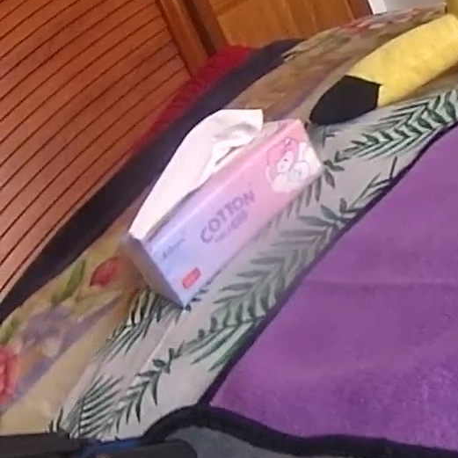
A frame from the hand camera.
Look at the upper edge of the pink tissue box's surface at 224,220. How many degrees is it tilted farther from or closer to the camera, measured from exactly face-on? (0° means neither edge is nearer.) closer to the camera by 5°
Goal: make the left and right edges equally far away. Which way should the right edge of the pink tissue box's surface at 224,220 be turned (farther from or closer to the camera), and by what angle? turn it closer to the camera by 23°
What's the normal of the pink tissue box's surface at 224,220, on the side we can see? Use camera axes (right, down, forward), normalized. (0.40, 0.08, -0.91)
